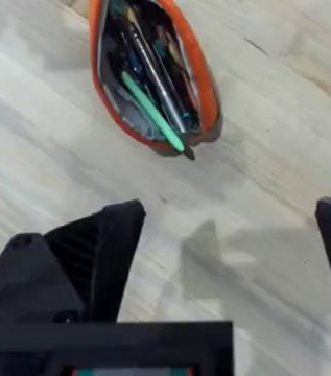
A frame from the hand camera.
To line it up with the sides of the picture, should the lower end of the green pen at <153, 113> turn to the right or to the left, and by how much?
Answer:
Turn it 38 degrees to the left.
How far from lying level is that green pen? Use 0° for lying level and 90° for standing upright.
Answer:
11 degrees.
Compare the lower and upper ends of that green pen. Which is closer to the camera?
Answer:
The lower end.
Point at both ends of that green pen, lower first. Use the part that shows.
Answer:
<183, 151> and <122, 72>
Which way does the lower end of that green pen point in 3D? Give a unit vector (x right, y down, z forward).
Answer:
(0.55, 0.76, -0.35)
